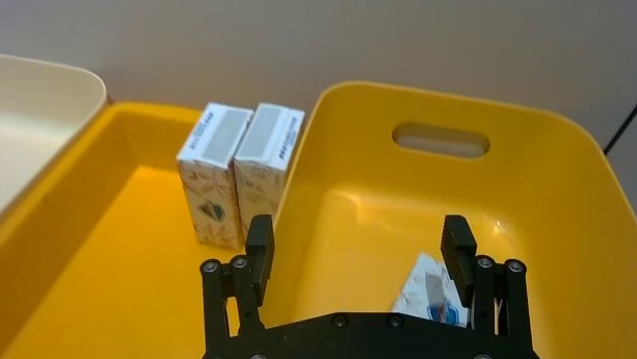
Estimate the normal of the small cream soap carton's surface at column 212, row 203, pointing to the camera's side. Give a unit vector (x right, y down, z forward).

[-0.17, 0.73, -0.66]

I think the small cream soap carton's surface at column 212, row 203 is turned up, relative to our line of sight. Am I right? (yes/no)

No

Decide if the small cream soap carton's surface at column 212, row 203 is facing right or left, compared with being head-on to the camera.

Left

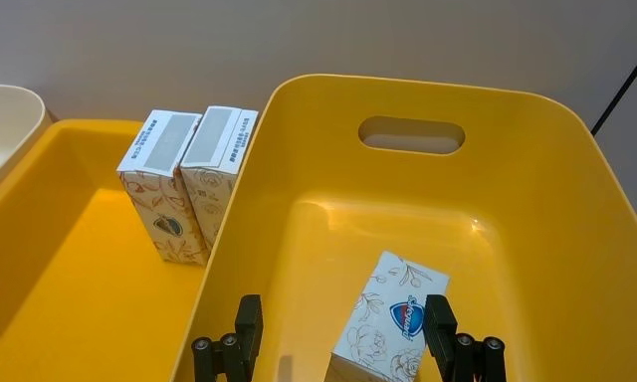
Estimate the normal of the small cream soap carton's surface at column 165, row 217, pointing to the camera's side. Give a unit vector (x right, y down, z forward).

[-0.10, 0.72, -0.69]

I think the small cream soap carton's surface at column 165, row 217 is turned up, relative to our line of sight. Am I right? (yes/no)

No

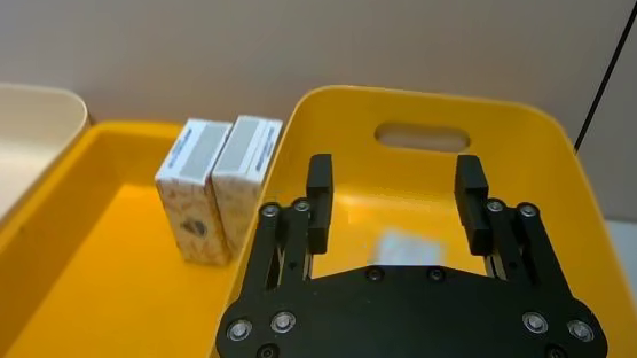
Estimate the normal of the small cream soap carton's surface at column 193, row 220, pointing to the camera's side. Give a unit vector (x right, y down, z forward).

[-0.15, 0.75, -0.65]

